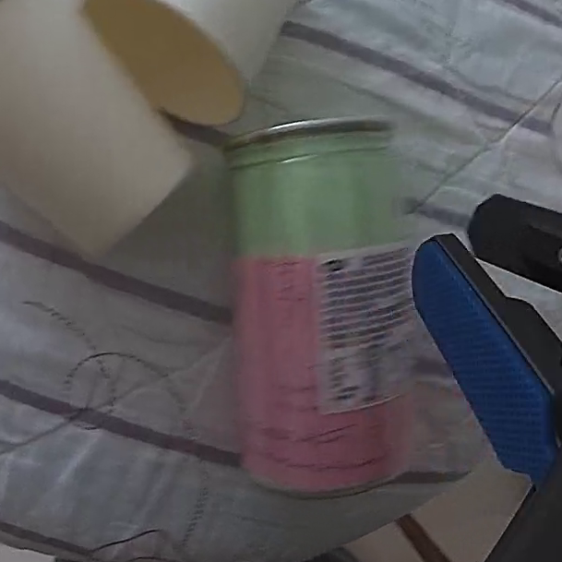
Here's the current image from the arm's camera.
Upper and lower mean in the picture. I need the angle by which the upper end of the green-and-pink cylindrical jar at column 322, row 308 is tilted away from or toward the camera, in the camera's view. 7° toward
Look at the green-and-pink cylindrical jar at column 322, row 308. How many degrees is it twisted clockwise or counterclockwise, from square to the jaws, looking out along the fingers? 2° counterclockwise
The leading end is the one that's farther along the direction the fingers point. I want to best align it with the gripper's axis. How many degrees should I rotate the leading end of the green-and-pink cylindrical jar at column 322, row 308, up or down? turn it 57° down
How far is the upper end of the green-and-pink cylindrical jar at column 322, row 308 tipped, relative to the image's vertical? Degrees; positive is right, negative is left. -2
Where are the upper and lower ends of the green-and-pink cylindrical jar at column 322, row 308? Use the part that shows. column 310, row 120 and column 322, row 493
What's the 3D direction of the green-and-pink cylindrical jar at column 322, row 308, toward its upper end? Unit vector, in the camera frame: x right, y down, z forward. [-0.05, -1.00, -0.06]
